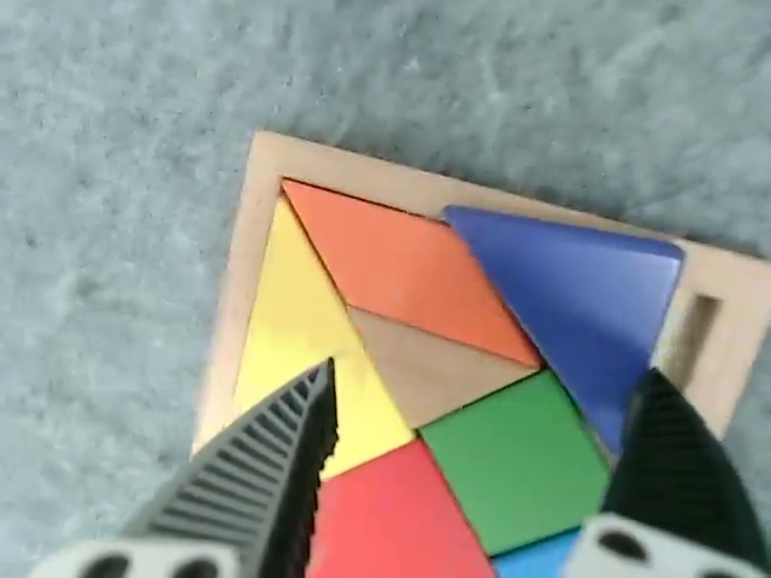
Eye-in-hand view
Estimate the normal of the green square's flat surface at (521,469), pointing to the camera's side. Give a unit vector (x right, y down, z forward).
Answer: x=-0.24, y=0.16, z=-0.96
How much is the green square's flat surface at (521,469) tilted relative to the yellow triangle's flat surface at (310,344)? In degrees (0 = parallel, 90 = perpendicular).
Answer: 2 degrees
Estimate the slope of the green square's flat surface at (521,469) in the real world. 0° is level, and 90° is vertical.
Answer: 5 degrees
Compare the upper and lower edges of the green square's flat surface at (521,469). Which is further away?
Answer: the lower edge
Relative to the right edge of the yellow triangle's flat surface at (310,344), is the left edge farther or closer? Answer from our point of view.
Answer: farther
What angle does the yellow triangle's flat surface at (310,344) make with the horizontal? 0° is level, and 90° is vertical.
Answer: 3 degrees
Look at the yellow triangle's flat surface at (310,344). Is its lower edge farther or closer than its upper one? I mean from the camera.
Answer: farther
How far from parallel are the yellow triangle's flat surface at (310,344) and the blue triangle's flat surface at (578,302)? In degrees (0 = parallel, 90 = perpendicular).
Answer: 1 degree
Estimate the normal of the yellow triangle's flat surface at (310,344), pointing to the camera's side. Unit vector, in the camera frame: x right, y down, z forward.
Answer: x=-0.27, y=0.17, z=-0.95
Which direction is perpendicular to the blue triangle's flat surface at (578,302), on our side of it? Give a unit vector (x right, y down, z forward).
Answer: x=-0.26, y=0.19, z=-0.95
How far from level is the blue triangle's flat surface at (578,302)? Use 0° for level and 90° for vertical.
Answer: 3 degrees
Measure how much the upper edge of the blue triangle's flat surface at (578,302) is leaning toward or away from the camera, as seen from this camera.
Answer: toward the camera by 12 degrees
